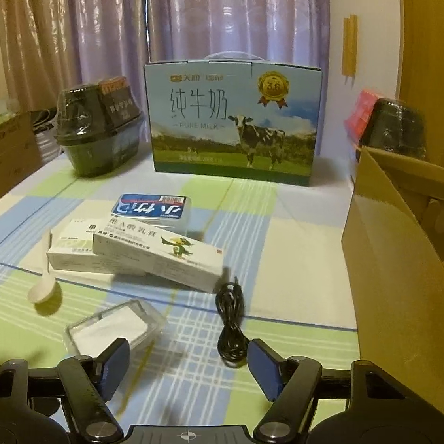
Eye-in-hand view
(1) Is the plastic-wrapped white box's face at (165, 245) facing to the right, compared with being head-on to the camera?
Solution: yes
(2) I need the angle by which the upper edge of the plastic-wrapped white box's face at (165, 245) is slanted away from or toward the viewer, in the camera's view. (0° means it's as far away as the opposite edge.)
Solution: away by 47°
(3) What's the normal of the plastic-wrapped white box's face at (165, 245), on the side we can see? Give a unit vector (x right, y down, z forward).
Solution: [0.34, -0.76, -0.55]
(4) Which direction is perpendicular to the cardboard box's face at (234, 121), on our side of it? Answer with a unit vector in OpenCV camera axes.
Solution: [-0.19, 0.53, -0.83]
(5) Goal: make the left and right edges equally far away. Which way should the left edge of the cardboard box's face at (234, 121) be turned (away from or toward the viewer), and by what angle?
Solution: turn it toward the viewer by 8°
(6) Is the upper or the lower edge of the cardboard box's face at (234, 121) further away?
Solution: lower
